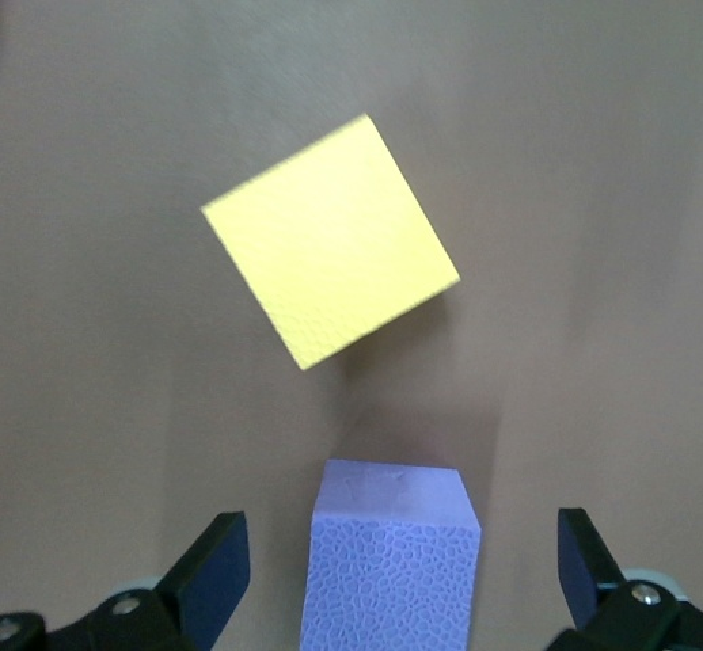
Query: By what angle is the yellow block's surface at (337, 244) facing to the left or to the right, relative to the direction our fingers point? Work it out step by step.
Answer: Normal (right, down, forward): [-0.07, 0.07, -1.00]
Fingers: [0.15, -0.11, 0.98]
Result: 5° to the right
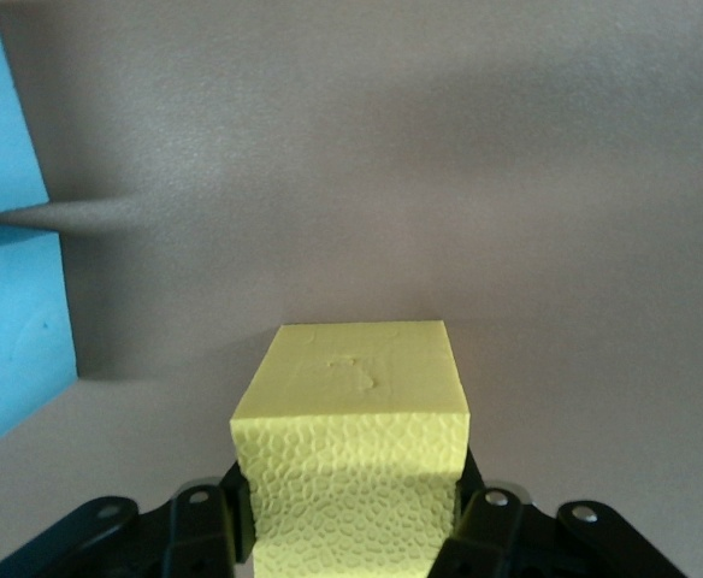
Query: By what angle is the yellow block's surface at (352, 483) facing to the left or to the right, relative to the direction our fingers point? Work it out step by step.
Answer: Normal (right, down, forward): [-0.05, 0.31, -0.95]
Fingers: [0.08, -0.08, 0.99]
Result: 1° to the right
